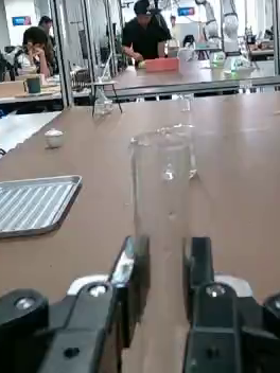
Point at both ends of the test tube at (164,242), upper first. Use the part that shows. (161,128) and (167,372)
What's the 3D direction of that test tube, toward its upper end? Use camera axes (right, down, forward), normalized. (-0.03, -0.98, -0.17)
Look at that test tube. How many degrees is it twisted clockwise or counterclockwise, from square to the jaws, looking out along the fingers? counterclockwise by 1 degree
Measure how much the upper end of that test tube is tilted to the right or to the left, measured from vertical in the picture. to the left by 1 degree
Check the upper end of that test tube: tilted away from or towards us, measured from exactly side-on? towards us
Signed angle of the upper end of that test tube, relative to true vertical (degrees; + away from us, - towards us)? 10
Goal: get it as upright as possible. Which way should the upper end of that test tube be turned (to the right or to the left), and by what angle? turn it to the left by 4 degrees
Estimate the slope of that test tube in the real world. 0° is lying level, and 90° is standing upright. 79 degrees
